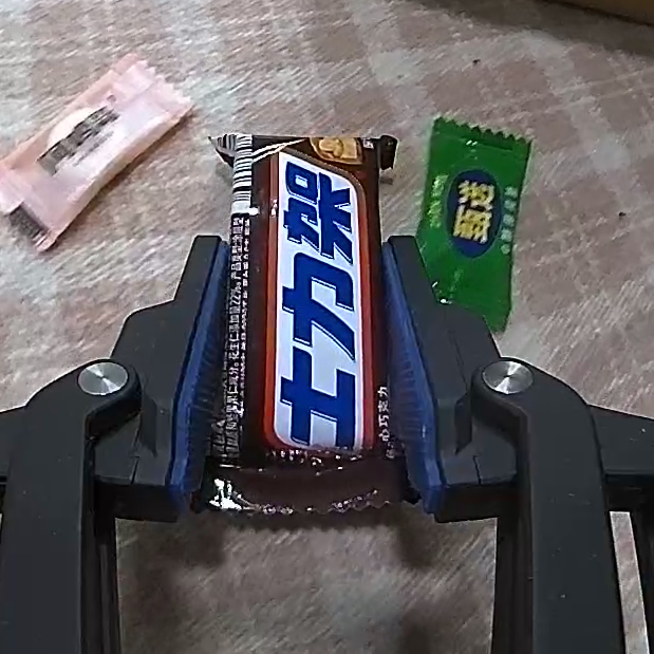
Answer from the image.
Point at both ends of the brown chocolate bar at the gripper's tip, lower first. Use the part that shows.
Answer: (302,513) and (307,135)
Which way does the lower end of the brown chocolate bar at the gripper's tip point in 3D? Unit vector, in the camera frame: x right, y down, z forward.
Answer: [0.00, 0.96, -0.28]
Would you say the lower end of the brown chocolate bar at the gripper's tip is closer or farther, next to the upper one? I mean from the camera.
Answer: Closer.
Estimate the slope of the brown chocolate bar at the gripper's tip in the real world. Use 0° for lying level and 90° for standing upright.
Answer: 1°.
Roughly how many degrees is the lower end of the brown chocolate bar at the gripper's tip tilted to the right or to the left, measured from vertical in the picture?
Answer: 1° to the left.
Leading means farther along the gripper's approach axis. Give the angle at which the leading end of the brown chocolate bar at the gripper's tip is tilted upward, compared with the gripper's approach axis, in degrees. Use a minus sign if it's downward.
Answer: 37
